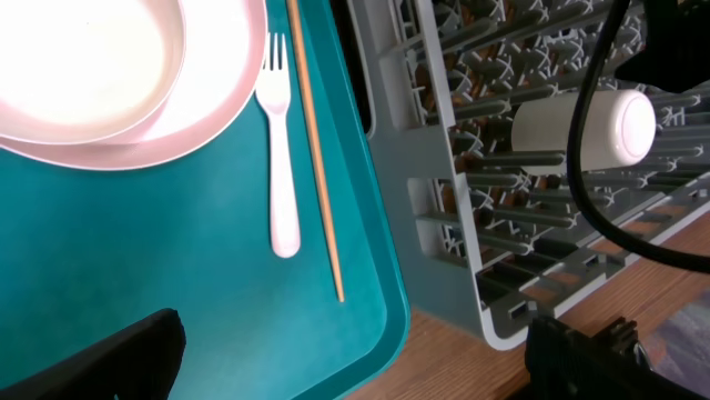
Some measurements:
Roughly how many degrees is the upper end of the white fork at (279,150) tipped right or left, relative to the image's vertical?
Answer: 4° left.
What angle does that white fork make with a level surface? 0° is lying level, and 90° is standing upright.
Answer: 3°.
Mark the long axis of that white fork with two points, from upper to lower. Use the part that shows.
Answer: (270,33) and (287,257)
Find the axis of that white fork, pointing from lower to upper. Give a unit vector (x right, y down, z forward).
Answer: [-0.06, -0.99, -0.10]
